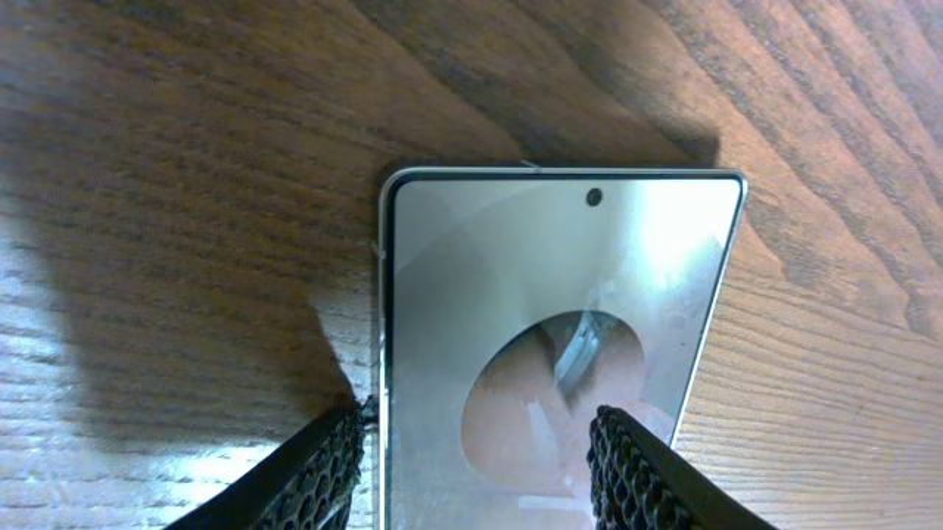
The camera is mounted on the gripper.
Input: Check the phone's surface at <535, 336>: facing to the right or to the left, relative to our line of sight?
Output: to the right
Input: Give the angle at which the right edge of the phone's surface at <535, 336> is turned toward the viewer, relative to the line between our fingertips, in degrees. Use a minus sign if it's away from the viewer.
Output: -21
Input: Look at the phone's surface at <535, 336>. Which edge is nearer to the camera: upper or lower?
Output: the upper edge
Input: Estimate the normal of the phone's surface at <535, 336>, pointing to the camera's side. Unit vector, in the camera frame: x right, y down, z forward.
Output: x=0.34, y=0.38, z=-0.86
